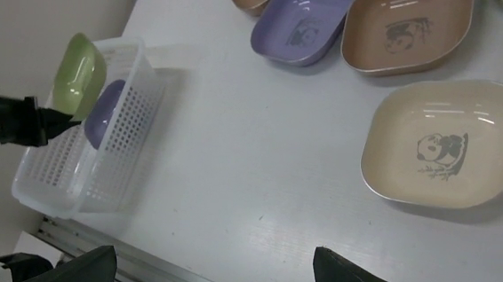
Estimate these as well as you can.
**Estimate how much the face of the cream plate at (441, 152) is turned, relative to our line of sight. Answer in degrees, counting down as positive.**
-24

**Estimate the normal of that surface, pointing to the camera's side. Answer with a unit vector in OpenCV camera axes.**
(-0.48, -0.43, -0.76)

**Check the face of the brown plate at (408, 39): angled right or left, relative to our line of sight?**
Left

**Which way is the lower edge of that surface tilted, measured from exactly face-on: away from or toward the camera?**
Toward

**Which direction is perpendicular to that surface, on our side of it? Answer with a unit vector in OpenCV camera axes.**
(-0.48, -0.43, -0.76)

